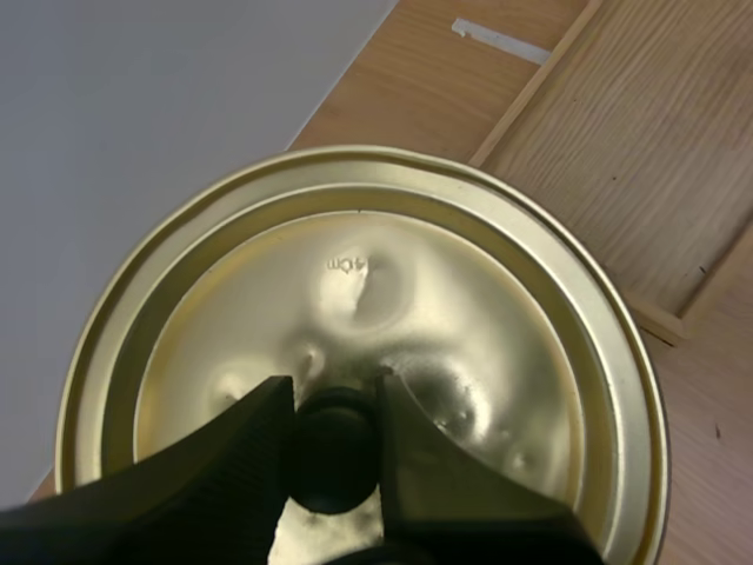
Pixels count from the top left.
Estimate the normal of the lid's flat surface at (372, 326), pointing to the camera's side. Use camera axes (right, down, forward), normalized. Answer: x=-0.12, y=-0.06, z=-0.99
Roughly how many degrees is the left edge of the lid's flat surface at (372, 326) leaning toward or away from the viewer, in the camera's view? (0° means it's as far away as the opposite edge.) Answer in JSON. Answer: {"direction": "away", "degrees": 7}
